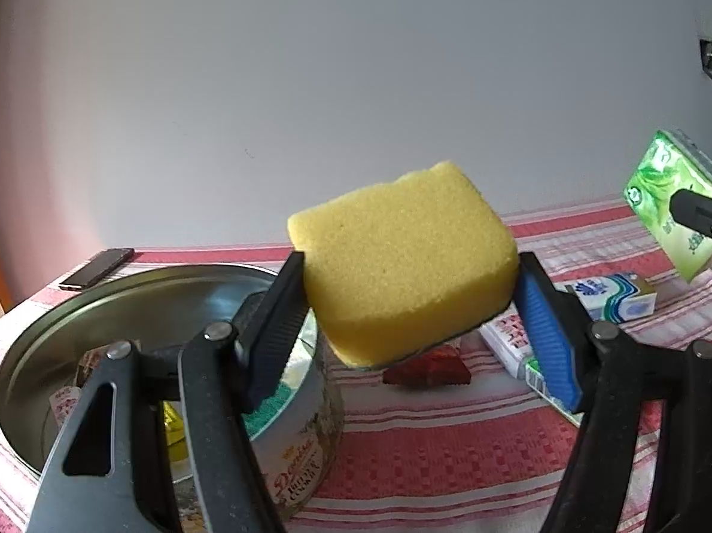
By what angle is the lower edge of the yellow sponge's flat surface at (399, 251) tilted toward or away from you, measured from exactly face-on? 37° toward
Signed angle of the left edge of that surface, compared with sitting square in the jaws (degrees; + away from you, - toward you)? 5
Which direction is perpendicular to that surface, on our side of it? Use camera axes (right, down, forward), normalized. x=-0.19, y=-0.57, z=-0.80
